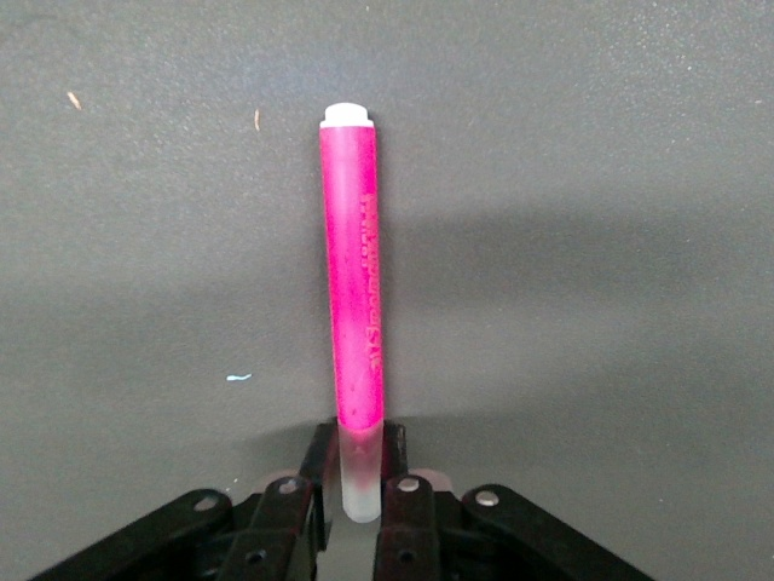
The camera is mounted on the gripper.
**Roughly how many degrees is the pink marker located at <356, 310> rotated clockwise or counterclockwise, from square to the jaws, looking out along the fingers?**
0°

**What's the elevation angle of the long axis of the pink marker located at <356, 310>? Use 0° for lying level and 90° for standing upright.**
2°

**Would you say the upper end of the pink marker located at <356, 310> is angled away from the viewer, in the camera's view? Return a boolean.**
false

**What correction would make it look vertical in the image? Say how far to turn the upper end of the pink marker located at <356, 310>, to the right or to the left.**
turn it to the right by 3°

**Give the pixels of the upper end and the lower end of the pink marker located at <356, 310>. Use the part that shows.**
<347, 103> and <365, 521>

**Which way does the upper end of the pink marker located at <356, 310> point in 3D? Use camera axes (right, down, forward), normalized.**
x=-0.03, y=-0.98, z=-0.20

